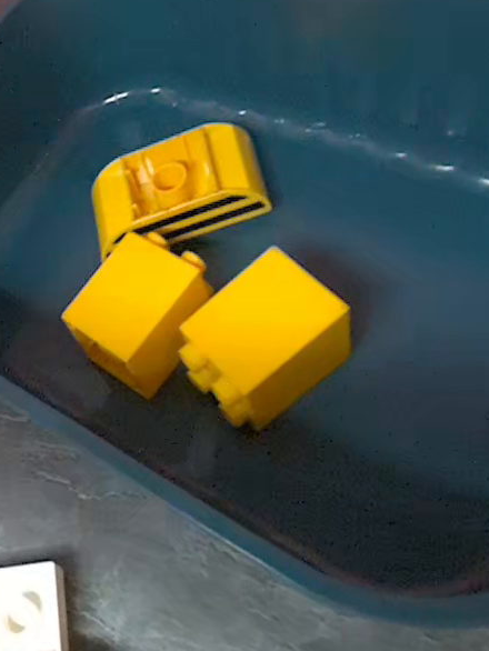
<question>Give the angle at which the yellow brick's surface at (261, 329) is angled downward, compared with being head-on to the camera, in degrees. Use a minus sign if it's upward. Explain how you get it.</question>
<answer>Normal (right, down, forward): x=-0.16, y=-0.41, z=-0.90
Result: -24</answer>
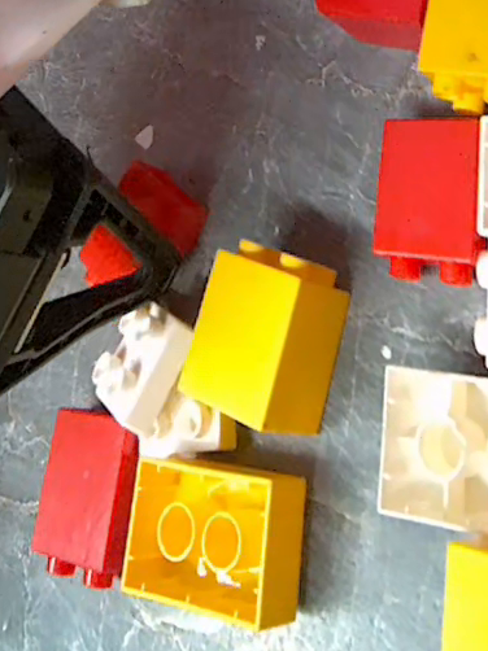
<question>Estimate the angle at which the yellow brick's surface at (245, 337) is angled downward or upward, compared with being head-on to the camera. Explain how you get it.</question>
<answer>Normal (right, down, forward): x=-0.56, y=-0.11, z=-0.82
Result: Upward by 7 deg.</answer>
